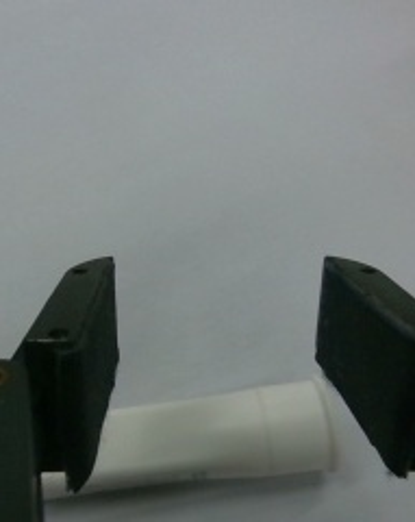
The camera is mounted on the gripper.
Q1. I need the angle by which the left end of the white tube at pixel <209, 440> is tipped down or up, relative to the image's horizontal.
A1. 8° down

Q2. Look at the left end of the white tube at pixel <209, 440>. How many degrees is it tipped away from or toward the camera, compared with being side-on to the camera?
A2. 3° away

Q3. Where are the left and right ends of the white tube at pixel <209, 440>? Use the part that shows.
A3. <79, 458> and <339, 421>

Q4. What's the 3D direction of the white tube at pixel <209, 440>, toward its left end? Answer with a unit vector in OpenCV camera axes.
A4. x=-0.99, y=0.16, z=0.00

